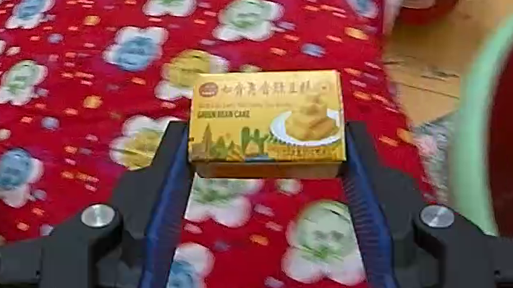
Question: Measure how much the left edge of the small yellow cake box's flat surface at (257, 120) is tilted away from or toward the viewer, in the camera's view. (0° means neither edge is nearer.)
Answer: Away by 7 deg

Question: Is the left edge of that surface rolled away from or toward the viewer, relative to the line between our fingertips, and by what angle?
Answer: Away by 6 deg

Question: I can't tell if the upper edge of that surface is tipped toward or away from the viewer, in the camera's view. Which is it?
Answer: Away

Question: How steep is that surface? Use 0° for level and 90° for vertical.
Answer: 4 deg

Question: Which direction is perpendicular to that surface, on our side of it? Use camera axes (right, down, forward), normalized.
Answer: (-0.11, -0.43, -0.89)

